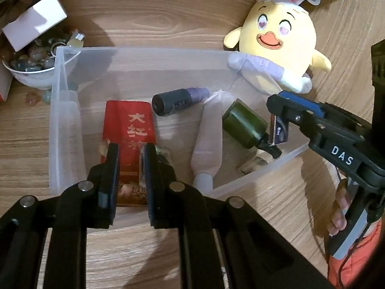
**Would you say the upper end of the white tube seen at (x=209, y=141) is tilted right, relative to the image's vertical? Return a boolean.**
true

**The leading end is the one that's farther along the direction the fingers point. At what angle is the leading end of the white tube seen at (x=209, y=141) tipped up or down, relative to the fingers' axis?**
25 deg up

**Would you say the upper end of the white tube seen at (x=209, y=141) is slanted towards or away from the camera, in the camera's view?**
away from the camera

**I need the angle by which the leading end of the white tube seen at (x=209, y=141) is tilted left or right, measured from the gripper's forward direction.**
24 deg right

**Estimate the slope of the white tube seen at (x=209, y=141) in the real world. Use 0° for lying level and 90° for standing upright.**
2 deg

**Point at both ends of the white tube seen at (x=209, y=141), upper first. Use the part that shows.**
(x=214, y=89) and (x=199, y=193)

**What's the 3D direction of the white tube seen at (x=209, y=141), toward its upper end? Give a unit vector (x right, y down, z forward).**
[0.16, -0.75, 0.64]

